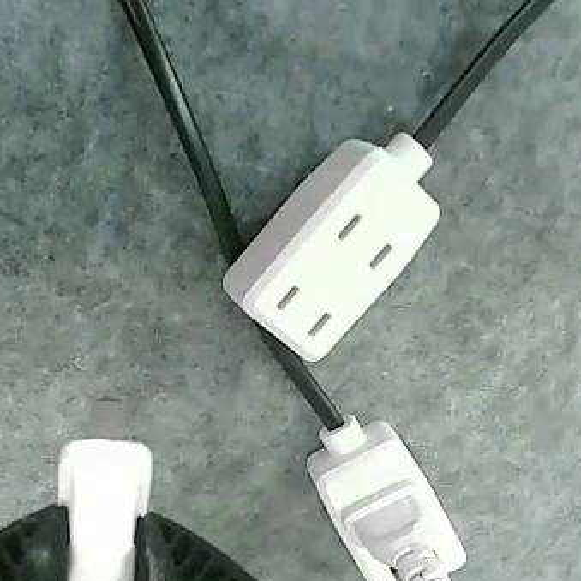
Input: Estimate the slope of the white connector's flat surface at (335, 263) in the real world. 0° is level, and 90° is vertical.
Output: 11°.
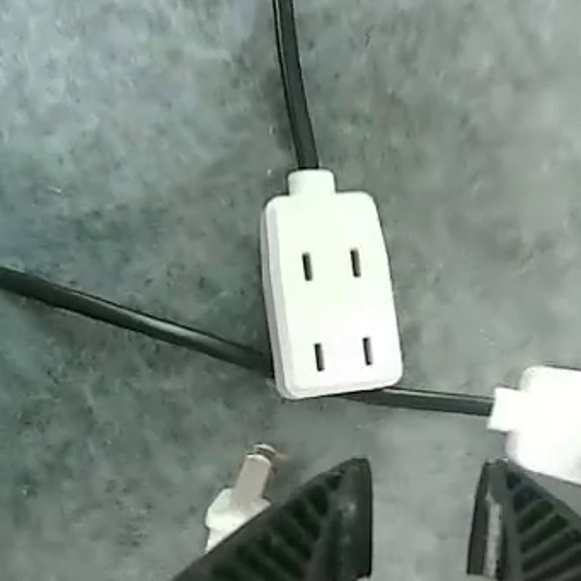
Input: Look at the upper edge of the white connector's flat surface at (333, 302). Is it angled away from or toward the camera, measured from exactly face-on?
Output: Away from the camera.
